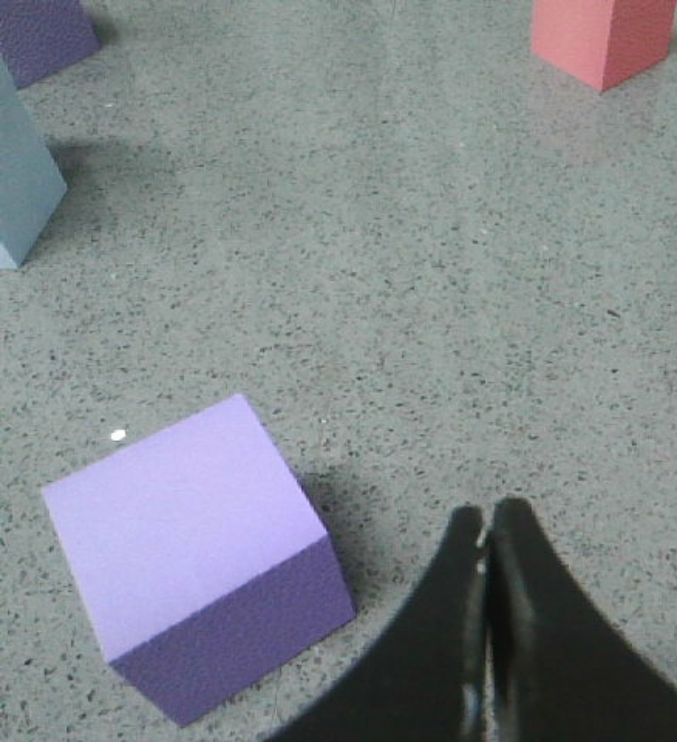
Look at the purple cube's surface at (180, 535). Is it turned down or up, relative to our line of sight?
up

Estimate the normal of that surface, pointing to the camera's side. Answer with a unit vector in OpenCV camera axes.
[-0.13, -0.61, -0.78]

